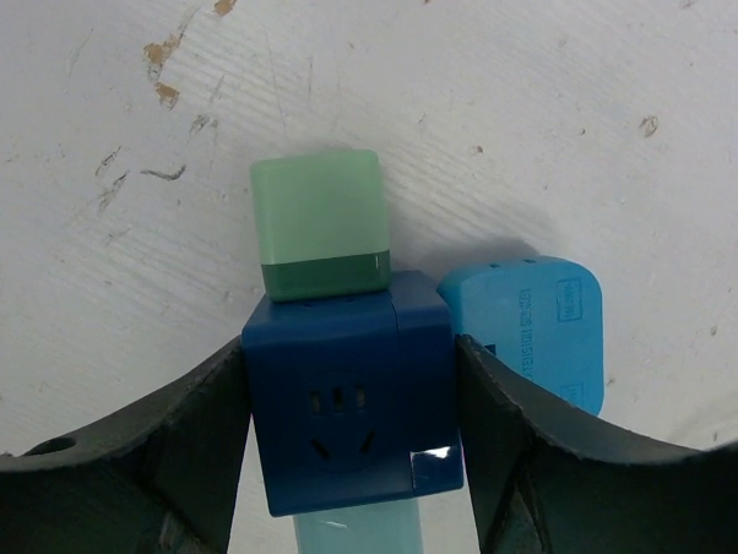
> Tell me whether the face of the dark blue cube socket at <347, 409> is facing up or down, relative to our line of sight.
Down.
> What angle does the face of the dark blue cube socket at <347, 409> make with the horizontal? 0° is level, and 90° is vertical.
1°.
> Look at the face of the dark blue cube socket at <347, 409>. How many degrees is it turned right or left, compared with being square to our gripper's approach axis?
3° right.
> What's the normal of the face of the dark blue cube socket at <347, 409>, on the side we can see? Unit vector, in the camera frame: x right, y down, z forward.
x=0.02, y=0.21, z=-0.98
